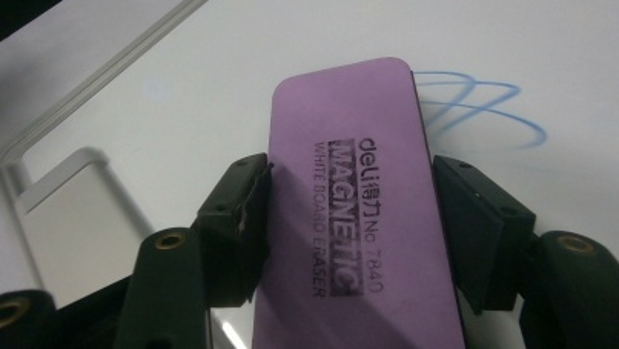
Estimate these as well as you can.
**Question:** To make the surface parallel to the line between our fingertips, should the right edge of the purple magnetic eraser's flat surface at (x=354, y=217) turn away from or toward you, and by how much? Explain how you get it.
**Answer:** Normal (right, down, forward): (-0.27, -0.41, -0.87)
Line between the fingertips: (1.00, 0.01, -0.01)
Result: turn it away from me by 15°

